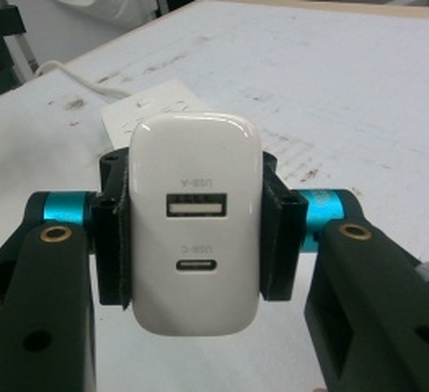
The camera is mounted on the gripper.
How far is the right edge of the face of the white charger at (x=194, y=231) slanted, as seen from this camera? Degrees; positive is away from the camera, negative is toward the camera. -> 2
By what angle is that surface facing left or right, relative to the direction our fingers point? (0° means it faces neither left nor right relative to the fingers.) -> 5° left.
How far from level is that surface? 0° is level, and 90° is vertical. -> 55°.
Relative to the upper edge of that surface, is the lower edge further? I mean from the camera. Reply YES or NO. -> YES
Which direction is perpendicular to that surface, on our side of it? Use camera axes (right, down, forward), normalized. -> [0.09, 0.11, -0.99]
